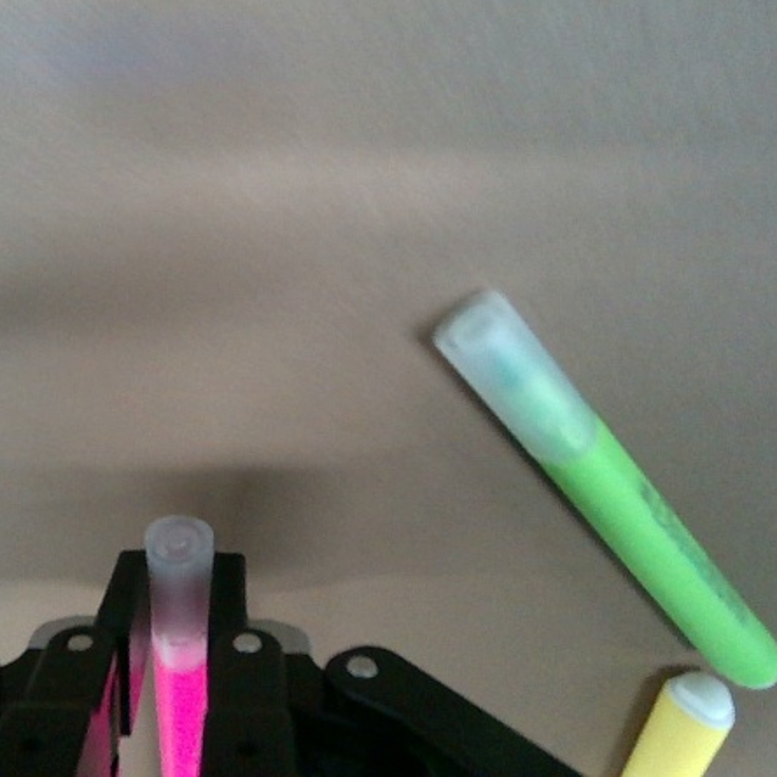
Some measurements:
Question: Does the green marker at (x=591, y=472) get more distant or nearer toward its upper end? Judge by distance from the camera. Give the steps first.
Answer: Ends: upper (x=453, y=309); lower (x=773, y=685)
Axis, lower to upper (right, down, forward): x=-0.59, y=-0.64, z=-0.49
Result: nearer

